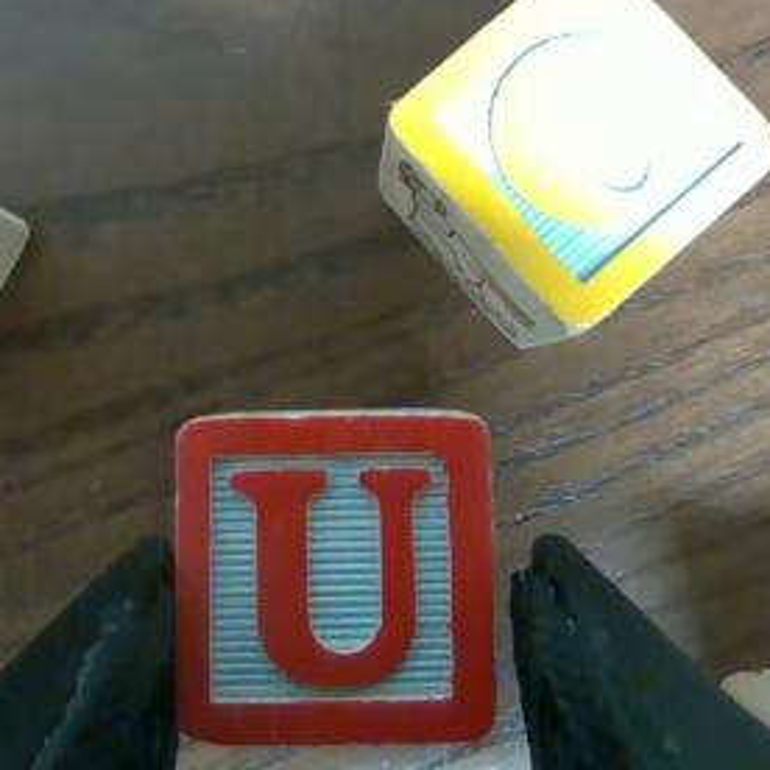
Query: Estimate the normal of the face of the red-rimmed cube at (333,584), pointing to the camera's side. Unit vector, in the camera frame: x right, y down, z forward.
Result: [0.07, -0.08, -0.99]
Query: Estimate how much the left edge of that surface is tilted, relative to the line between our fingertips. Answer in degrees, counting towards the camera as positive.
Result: 1
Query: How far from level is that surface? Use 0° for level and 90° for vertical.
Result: 4 deg
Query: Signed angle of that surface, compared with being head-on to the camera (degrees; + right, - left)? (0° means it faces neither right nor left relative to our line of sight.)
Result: 1
